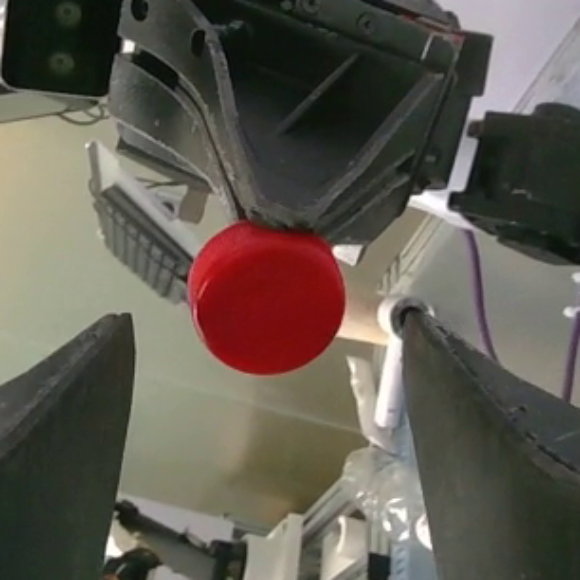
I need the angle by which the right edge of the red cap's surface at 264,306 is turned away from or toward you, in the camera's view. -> away by 1 degree
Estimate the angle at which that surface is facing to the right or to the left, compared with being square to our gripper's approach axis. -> right by 3 degrees
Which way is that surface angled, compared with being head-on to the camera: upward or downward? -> down
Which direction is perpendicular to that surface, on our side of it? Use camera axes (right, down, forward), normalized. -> x=0.06, y=0.34, z=-0.94
